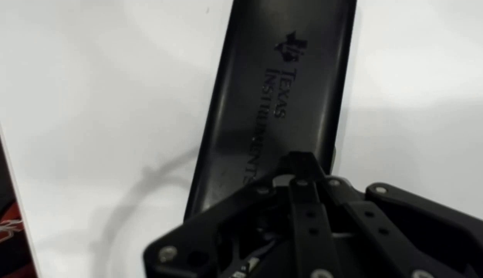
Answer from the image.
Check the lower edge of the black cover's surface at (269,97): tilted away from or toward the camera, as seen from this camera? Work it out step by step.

Normal (right, down, forward): x=-0.06, y=-0.12, z=-0.99
Result: toward

